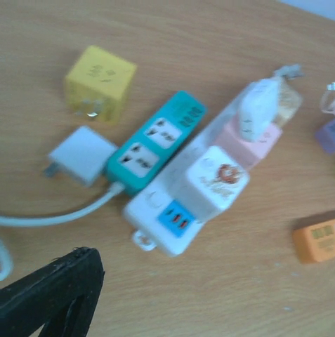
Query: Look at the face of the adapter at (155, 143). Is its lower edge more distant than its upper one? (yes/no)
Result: no
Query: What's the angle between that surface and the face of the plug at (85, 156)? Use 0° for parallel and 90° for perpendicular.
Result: 1°
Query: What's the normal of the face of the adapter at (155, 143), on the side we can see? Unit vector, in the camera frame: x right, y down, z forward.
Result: [0.24, -0.39, -0.89]
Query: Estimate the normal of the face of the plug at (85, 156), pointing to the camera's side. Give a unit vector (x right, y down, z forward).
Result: [0.23, -0.38, -0.89]
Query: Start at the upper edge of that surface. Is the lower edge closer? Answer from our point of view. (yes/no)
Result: yes
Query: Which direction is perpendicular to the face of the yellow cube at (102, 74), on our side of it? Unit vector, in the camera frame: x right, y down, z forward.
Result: [0.25, -0.38, -0.89]
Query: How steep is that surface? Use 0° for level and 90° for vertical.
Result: 1°
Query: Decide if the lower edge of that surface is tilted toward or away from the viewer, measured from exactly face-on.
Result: toward
